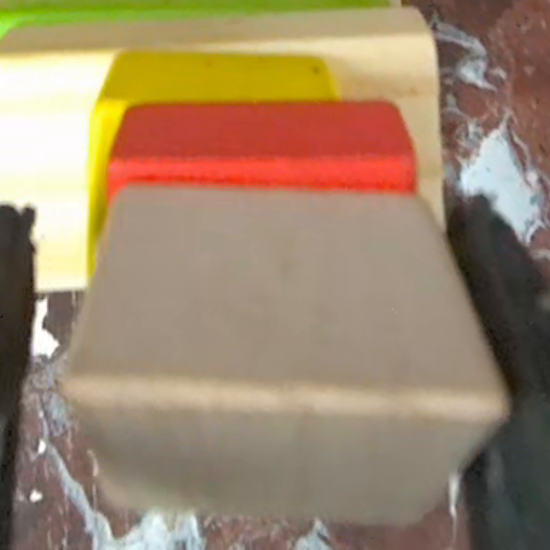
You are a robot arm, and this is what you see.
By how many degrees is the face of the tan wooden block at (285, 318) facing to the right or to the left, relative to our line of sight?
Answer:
2 deg right
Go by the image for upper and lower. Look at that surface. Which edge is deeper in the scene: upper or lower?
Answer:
upper
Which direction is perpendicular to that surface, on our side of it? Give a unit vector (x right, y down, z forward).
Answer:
[0.02, -0.76, -0.65]
